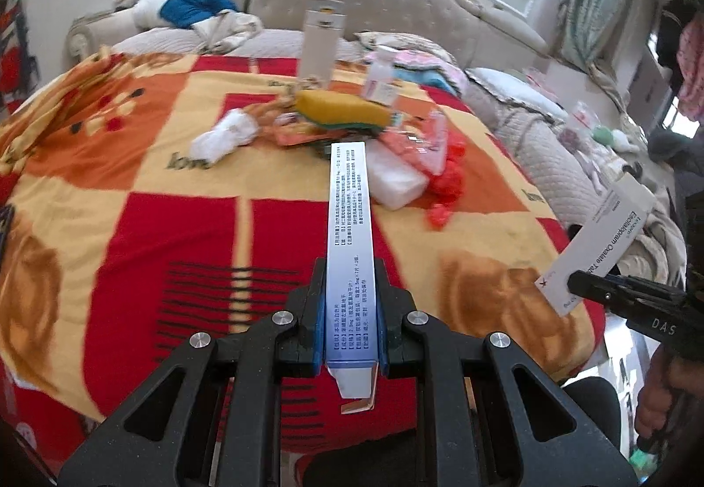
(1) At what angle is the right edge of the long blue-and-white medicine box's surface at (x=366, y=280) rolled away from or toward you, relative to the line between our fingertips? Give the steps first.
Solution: Normal (right, down, forward): (-0.02, -0.48, -0.88)
Line between the fingertips: (1.00, 0.00, 0.03)
Result: 3 degrees toward
